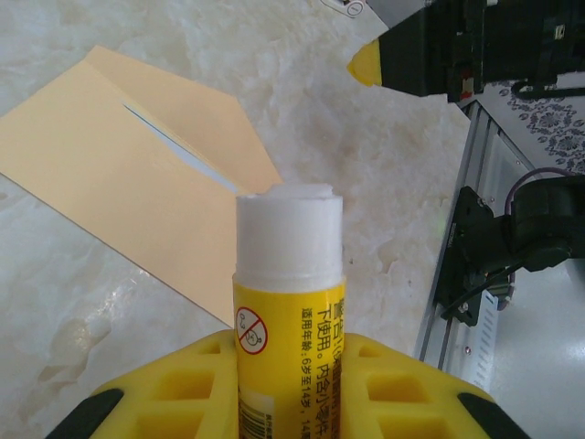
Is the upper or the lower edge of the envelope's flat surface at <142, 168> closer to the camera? Lower
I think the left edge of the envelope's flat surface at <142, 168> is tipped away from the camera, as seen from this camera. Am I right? No
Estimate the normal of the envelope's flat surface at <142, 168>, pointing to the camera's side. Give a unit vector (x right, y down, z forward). x=0.53, y=-0.30, z=-0.79
